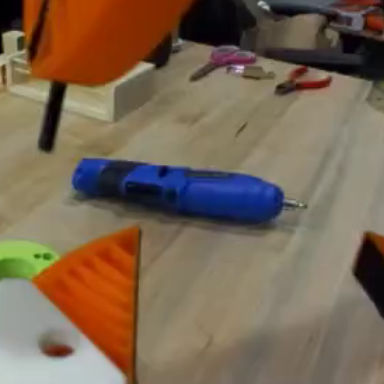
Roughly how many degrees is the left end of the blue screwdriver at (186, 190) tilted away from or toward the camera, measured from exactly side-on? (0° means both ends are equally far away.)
away from the camera by 5°

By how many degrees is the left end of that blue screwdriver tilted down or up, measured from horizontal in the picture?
up by 9°

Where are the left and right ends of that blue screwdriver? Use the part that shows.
(73, 173) and (305, 208)

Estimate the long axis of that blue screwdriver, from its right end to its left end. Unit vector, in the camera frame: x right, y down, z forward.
[-0.99, -0.15, 0.07]

